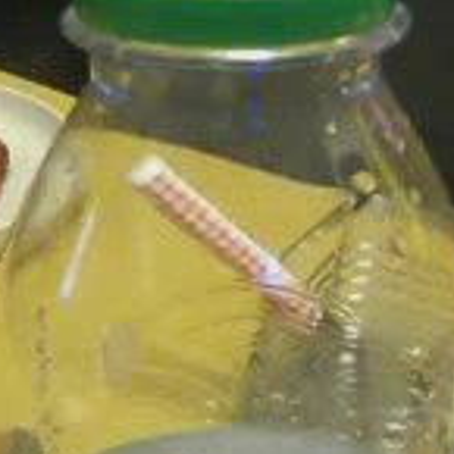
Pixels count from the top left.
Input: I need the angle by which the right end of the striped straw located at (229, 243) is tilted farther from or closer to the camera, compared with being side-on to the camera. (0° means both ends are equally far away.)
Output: farther by 5 degrees
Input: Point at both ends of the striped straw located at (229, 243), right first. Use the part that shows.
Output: (322, 322) and (136, 163)
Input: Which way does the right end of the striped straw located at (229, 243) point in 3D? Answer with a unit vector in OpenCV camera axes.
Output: x=0.71, y=0.70, z=0.07
